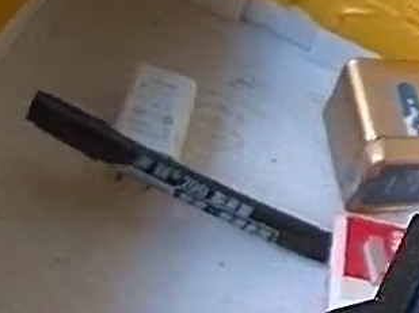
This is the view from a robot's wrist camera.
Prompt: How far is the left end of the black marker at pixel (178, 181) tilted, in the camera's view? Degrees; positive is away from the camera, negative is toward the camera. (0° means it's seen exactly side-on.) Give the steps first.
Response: Ends: left (30, 103); right (331, 250)
Axis, right to left (right, down, forward): [-0.90, -0.42, -0.12]
Result: -6

